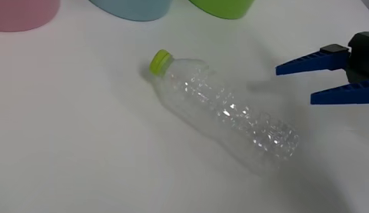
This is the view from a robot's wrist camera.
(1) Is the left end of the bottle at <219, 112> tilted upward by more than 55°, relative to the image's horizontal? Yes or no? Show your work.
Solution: Ends: left <151, 61>; right <285, 162>
Result: no
